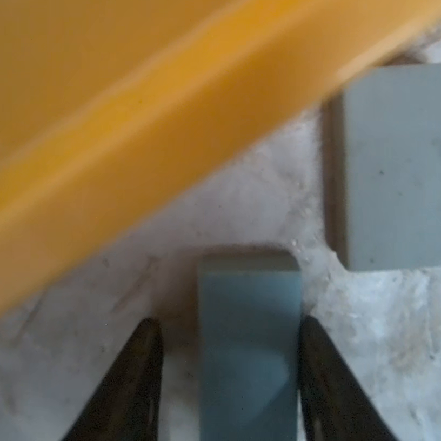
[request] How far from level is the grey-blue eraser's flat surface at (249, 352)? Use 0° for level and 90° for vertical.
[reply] 3 degrees
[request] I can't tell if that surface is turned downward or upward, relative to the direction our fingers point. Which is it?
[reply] Up
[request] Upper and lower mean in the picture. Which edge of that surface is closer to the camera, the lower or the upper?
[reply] Upper
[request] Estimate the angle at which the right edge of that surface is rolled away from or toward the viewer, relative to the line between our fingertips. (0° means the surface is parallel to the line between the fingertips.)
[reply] Away by 2 degrees
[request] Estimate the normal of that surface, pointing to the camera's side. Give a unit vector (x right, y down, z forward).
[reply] (0.00, 0.30, -0.95)
